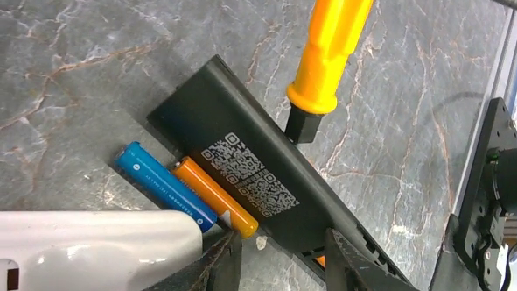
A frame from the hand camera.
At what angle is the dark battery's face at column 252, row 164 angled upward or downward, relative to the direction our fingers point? up by 7°
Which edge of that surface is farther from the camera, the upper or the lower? lower
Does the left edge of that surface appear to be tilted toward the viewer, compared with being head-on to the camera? no
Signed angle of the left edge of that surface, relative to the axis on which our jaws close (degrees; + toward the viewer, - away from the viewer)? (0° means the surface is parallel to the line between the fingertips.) -12
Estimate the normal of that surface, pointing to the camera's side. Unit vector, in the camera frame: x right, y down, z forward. (-0.25, 0.55, -0.79)
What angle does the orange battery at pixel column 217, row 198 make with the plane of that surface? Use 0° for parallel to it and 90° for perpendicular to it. 2°
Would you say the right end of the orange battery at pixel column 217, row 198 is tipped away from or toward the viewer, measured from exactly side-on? away
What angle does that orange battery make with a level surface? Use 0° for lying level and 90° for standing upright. 1°
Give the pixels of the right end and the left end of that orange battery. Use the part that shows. column 252, row 234 and column 179, row 161
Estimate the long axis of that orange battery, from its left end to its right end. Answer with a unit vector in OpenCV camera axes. (0.63, 0.73, 0.26)
